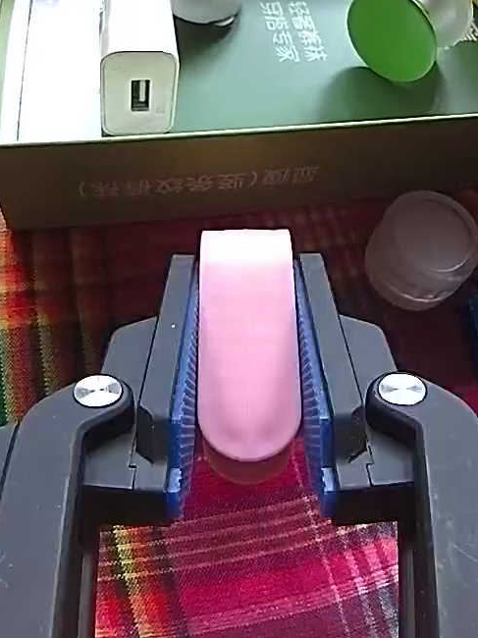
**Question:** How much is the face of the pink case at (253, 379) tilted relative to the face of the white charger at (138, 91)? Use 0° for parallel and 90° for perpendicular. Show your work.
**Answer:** Normal (right, down, forward): [0.10, -0.24, -0.97]
Other normal: [0.10, 0.91, -0.41]
Result: 79°.

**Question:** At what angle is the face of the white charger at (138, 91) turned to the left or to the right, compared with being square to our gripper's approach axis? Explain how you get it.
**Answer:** Normal (right, down, forward): [0.10, 0.91, -0.41]
Fingers: [-0.01, -0.56, 0.83]
Result: 7° to the right.

